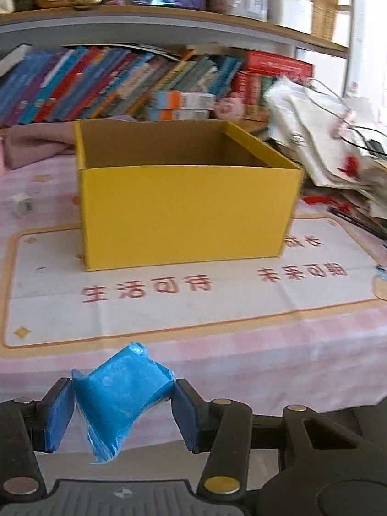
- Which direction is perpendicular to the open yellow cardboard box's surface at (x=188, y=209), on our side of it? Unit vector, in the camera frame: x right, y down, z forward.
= x=0.29, y=0.60, z=-0.75
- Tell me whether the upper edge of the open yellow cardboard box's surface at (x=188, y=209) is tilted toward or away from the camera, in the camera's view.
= Toward.
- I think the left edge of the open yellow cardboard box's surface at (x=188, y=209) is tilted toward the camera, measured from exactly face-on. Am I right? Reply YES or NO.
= YES
